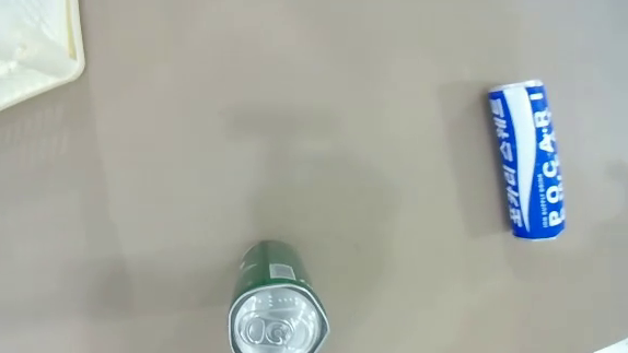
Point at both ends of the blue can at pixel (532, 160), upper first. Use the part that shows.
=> (518, 82) and (539, 239)
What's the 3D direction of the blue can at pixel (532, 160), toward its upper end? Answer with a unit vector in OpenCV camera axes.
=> [-0.24, -0.97, -0.11]
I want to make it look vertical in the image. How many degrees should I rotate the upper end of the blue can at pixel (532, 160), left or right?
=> turn it 8° right
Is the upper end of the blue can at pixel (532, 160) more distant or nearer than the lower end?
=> nearer
